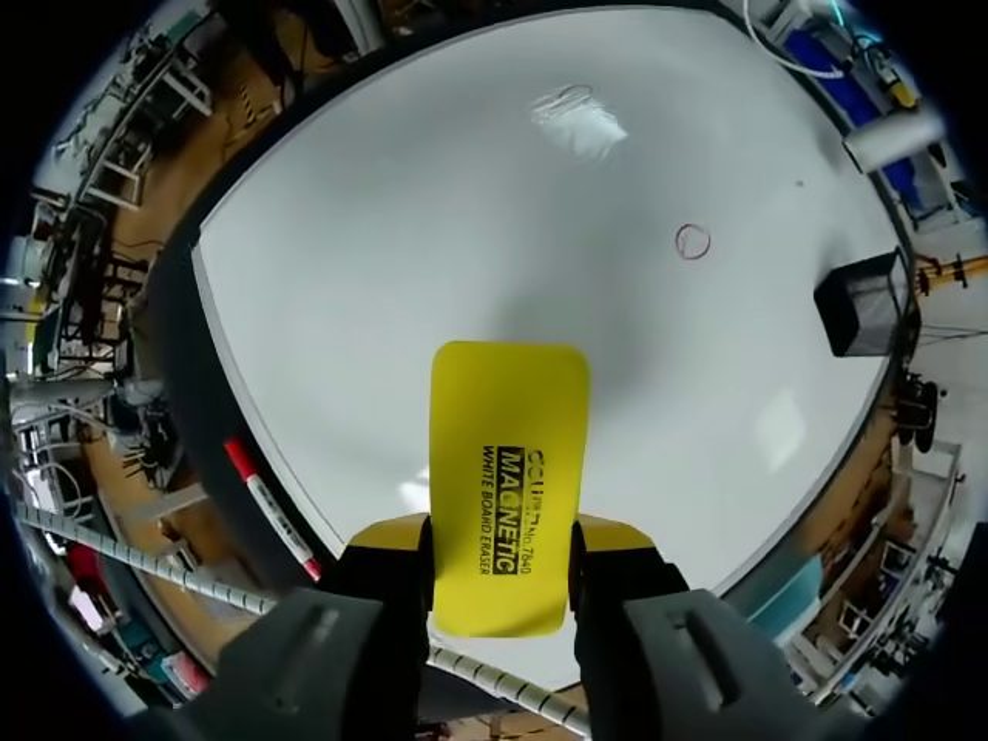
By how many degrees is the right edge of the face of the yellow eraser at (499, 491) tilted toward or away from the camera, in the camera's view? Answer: 1° away
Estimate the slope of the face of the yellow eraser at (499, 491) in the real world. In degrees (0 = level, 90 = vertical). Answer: 6°
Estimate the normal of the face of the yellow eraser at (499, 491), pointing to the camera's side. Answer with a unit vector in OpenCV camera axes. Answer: x=-0.01, y=-0.09, z=-1.00
